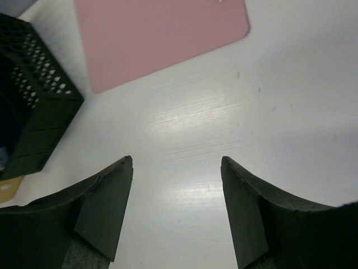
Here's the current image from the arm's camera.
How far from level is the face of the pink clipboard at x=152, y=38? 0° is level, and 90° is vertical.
0°
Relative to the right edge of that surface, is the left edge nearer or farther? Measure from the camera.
Farther
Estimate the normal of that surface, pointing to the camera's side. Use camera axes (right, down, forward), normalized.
(-0.48, 0.10, -0.87)
